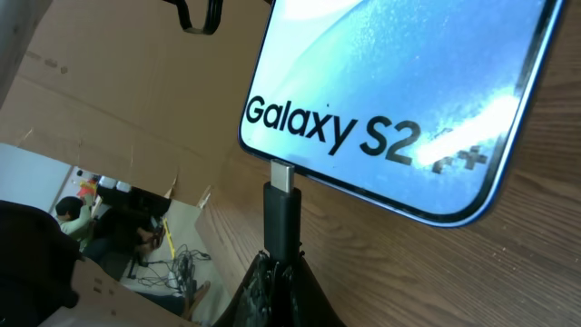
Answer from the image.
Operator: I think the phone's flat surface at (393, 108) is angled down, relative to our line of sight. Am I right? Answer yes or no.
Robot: no
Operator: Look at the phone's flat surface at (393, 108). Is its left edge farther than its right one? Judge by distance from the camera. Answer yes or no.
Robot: yes
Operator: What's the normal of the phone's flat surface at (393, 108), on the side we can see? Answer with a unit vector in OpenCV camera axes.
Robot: x=-0.64, y=-0.15, z=-0.75
